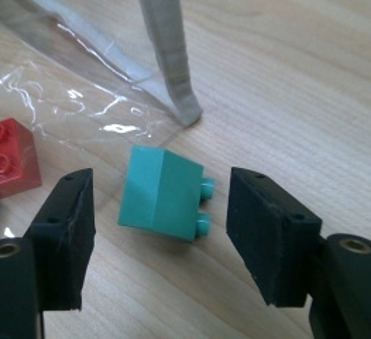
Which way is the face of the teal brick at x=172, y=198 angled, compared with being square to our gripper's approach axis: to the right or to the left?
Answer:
right
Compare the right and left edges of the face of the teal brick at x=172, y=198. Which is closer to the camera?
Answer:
left
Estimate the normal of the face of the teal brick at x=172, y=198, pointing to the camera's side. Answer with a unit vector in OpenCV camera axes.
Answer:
x=0.71, y=-0.06, z=-0.70
